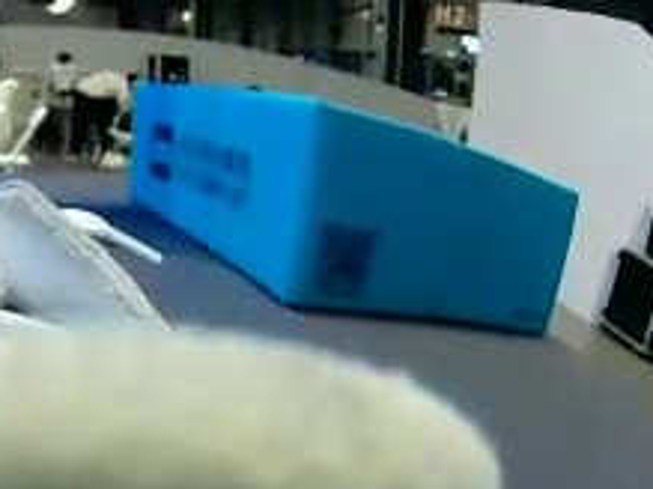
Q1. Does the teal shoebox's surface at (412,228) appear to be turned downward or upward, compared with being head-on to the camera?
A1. Down.

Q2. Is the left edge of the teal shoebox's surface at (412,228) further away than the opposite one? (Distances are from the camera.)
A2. No.

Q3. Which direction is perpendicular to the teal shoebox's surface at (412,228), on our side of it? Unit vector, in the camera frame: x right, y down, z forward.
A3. [0.54, 0.27, -0.80]

